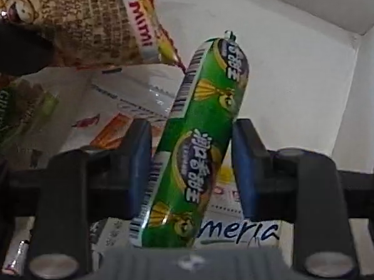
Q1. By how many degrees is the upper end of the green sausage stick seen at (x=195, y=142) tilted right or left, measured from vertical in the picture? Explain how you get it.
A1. Ends: upper (x=232, y=32); lower (x=158, y=251)
Result: right by 19°

